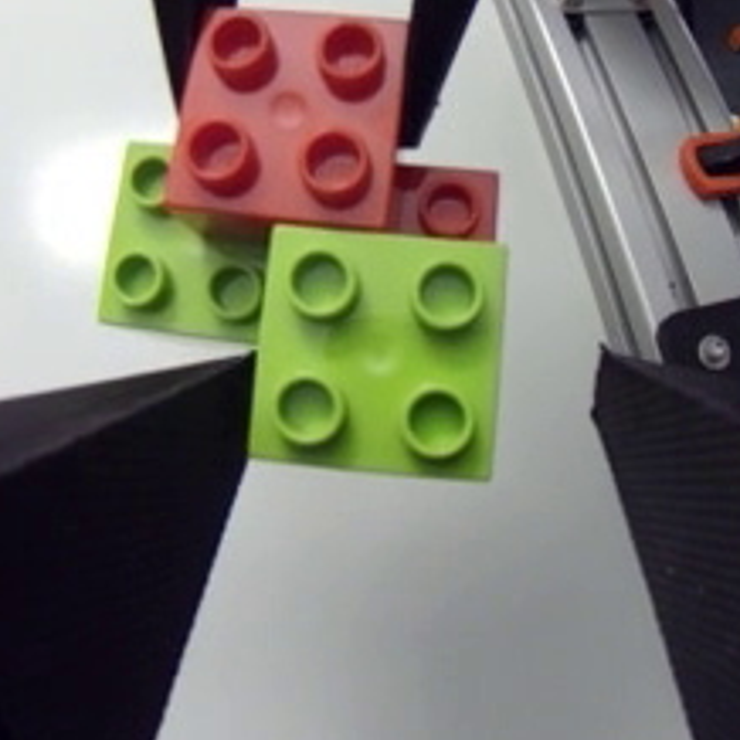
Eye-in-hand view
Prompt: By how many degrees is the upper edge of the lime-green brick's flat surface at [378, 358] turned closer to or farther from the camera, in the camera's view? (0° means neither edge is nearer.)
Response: 0°.

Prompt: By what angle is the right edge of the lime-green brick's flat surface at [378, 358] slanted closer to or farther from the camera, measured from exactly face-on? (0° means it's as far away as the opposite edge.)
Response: Closer to the camera by 6°.

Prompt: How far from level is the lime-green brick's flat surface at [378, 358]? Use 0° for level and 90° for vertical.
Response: 20°.

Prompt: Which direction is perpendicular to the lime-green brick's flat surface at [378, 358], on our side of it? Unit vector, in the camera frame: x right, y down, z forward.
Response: (-0.11, 0.01, -0.99)

